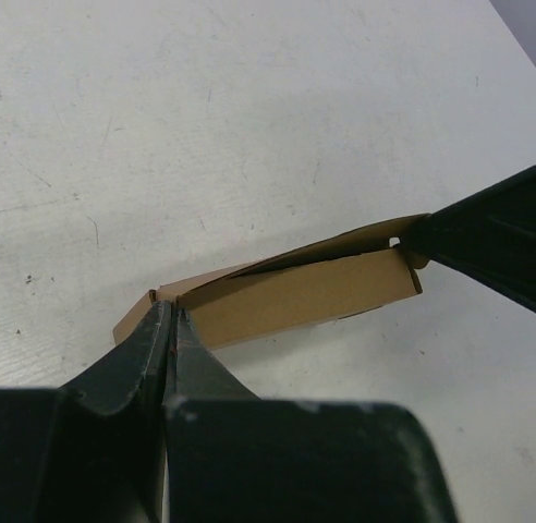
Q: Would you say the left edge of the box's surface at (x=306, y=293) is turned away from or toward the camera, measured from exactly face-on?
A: toward the camera
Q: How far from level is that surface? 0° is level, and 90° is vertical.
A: 17°
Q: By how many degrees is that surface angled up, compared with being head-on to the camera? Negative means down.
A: 0
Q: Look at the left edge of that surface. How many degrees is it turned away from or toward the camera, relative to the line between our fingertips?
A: 20° toward the camera
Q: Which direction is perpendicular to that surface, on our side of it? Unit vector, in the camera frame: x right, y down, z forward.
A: [0.50, -0.07, -0.86]
